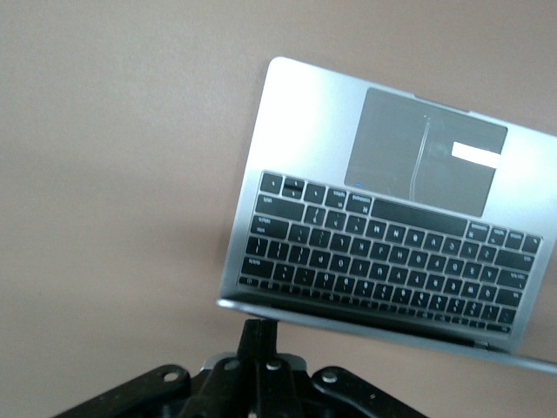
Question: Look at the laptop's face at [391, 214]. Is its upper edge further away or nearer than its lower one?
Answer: nearer

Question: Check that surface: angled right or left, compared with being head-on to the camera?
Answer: right

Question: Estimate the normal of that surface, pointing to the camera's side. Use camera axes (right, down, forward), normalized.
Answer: x=0.10, y=0.14, z=-0.99

